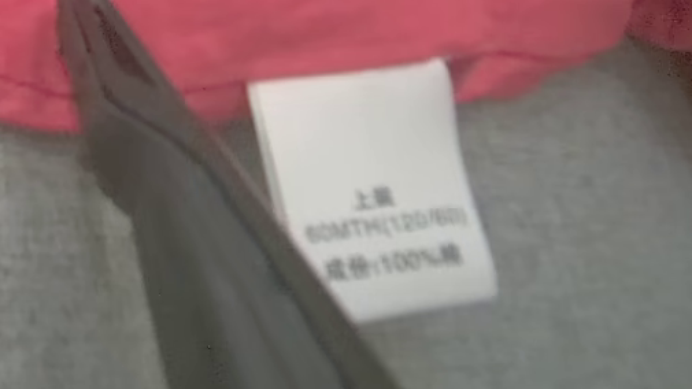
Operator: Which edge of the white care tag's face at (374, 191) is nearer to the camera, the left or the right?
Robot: the left edge
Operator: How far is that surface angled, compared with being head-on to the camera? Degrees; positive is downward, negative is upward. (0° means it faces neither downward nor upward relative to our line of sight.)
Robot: -10
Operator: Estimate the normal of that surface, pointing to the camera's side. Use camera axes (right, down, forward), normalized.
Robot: (0.46, -0.14, -0.88)
